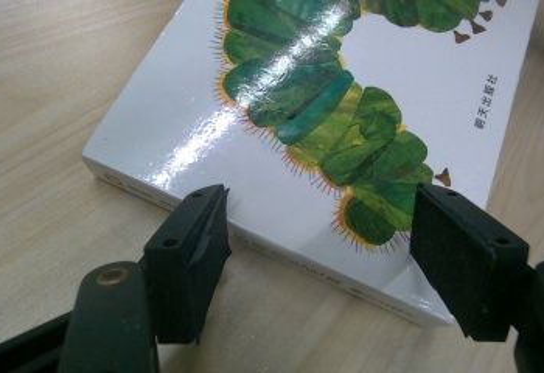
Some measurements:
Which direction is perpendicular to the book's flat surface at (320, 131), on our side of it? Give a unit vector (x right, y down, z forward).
x=0.12, y=-0.35, z=-0.93
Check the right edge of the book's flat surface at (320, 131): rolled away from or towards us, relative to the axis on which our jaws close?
Away from us
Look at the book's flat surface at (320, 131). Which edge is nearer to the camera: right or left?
The left edge
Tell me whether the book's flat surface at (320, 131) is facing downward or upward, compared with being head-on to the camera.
Upward
